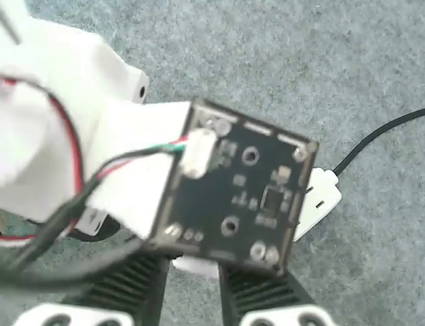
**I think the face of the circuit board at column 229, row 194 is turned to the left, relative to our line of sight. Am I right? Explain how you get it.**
Normal (right, down, forward): x=0.15, y=0.01, z=-0.99
Result: No

